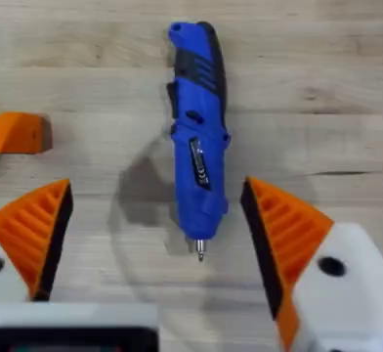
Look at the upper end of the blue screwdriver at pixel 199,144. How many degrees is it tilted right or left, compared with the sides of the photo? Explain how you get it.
Ends: upper 196,21; lower 201,261
Result: left by 1 deg
